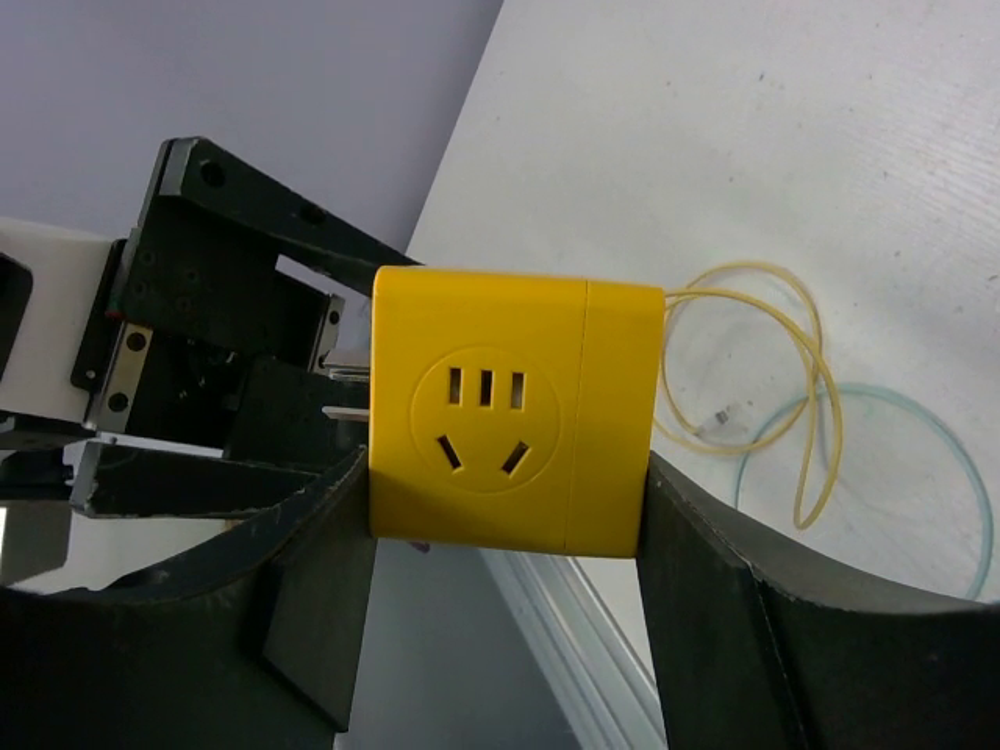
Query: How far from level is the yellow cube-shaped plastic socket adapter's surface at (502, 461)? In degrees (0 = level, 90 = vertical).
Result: 52 degrees.
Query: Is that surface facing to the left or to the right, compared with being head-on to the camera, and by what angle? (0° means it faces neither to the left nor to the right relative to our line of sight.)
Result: To the left by 3 degrees.
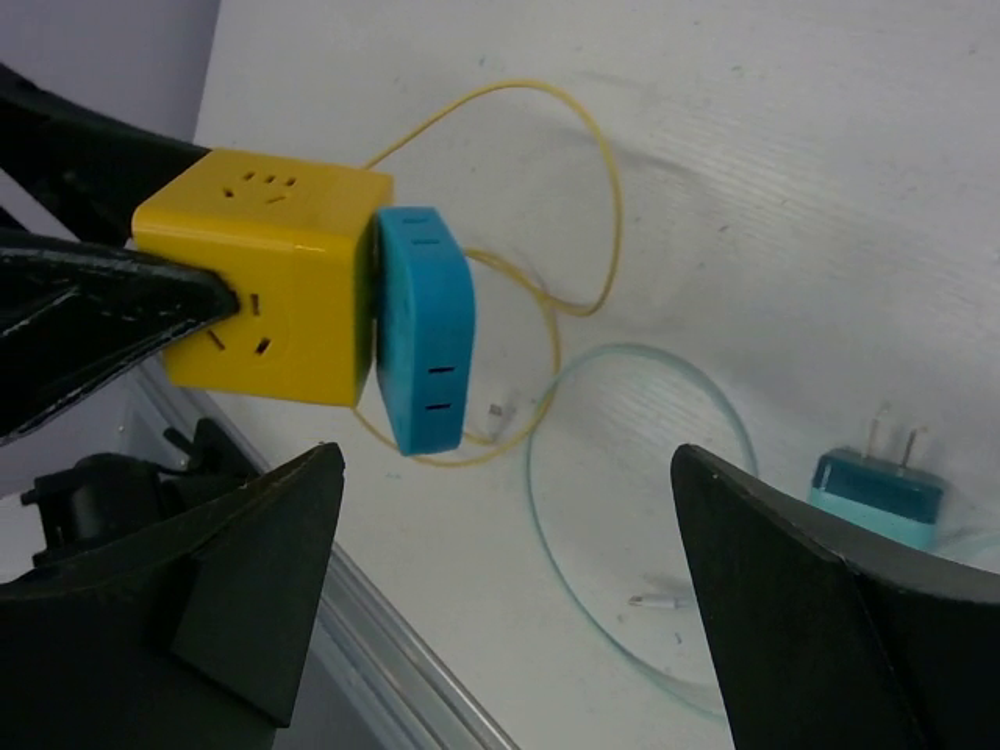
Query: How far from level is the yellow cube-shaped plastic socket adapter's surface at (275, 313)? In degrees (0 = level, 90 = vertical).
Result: 49 degrees.
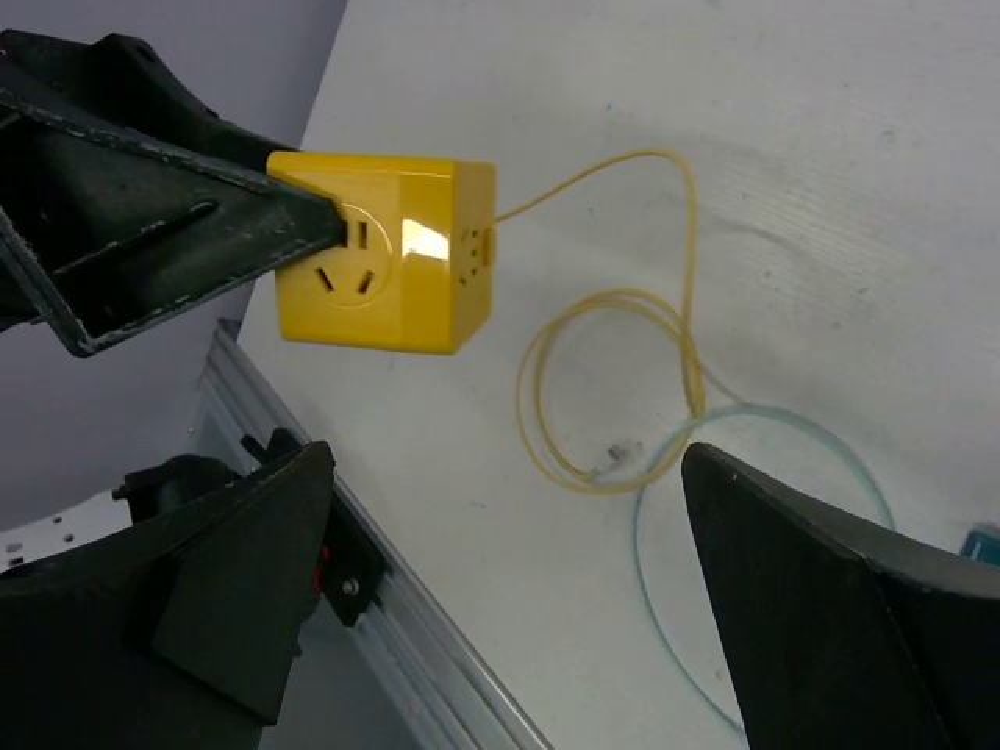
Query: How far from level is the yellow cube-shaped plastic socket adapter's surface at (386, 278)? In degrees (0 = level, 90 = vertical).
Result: 37 degrees.
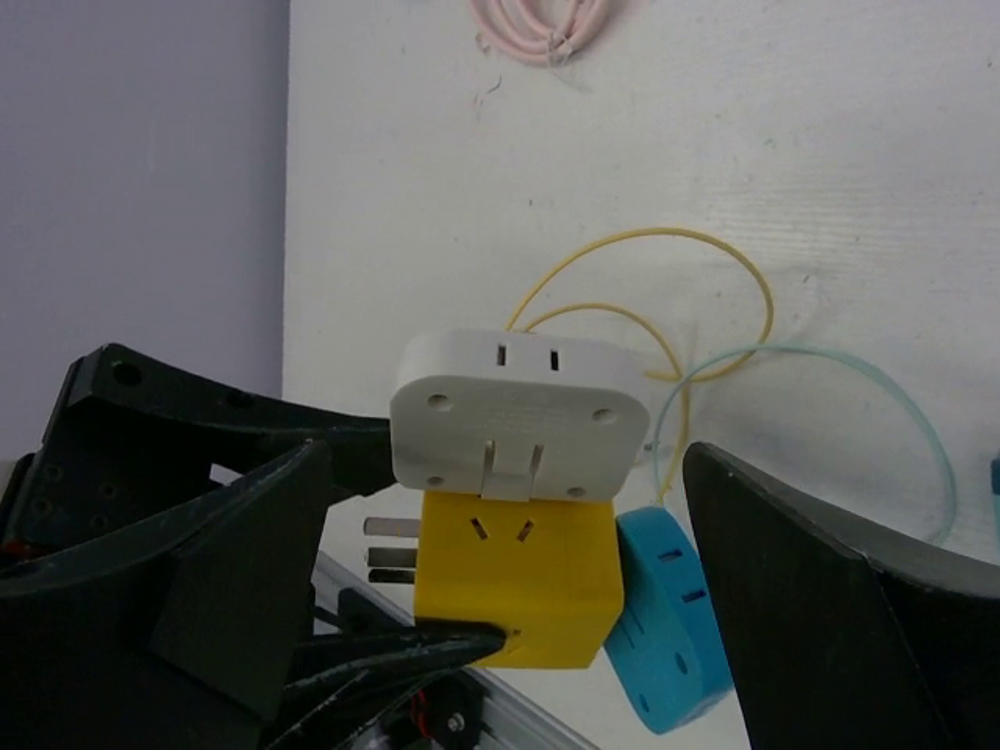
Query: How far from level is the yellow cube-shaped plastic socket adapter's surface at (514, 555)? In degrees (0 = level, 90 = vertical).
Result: 61 degrees.
